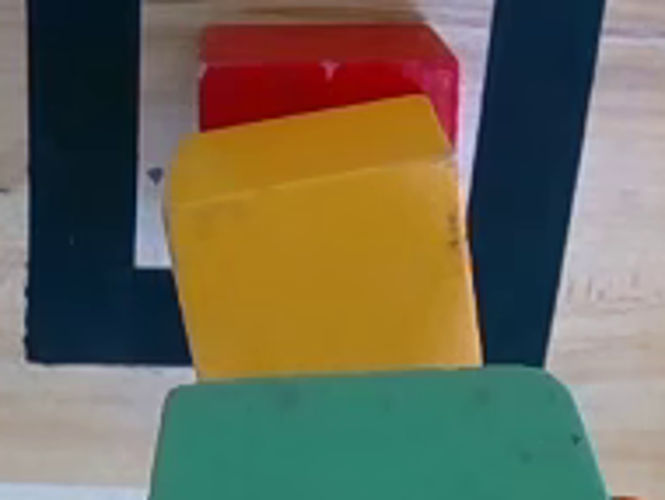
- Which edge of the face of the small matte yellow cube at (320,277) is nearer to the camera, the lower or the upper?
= upper
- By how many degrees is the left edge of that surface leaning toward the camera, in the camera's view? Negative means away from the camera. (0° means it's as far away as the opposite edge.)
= 3
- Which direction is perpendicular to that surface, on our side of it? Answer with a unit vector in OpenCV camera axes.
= (0.06, 0.27, -0.96)
